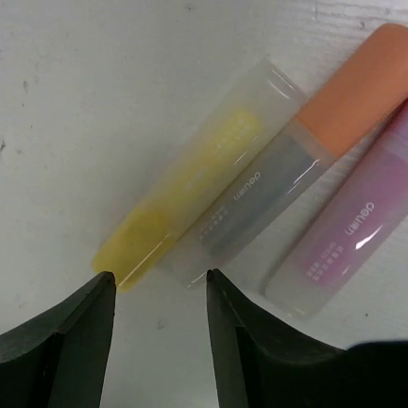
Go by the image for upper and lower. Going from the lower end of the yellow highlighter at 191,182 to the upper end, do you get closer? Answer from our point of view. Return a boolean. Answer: True
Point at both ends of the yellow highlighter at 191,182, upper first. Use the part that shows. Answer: 286,76 and 104,281
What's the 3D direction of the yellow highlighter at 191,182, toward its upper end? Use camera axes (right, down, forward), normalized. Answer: x=0.66, y=-0.72, z=-0.21
